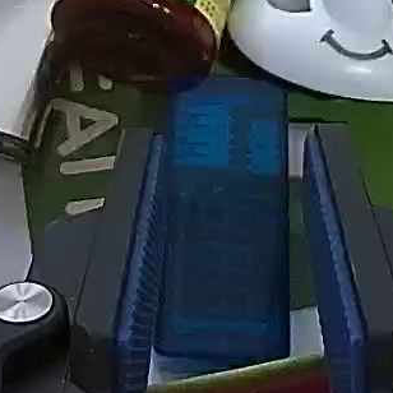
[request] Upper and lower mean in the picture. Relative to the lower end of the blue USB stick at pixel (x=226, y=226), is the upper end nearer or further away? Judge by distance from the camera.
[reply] Further away
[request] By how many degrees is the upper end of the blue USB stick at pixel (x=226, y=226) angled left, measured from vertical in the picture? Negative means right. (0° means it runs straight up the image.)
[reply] 0
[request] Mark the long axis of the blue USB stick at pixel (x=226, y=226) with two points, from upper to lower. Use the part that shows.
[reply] (x=225, y=74) and (x=227, y=377)
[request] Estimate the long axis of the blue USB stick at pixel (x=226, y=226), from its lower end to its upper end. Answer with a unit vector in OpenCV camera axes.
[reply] x=0.01, y=-0.94, z=0.34
